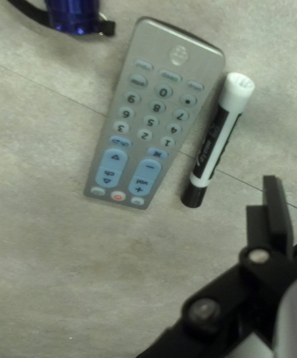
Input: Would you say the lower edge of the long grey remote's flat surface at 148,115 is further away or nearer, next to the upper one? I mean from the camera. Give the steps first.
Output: Normal (right, down, forward): [-0.14, 0.75, -0.64]
Result: further away
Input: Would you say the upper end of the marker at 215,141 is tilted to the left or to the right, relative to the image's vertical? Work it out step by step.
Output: Ends: upper 243,74; lower 188,207
Result: right
